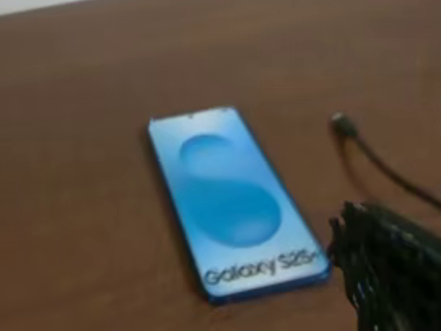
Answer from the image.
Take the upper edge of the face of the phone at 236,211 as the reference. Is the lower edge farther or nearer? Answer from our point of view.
nearer
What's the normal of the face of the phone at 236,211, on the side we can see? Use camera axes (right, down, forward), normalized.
(0.01, -0.71, -0.70)
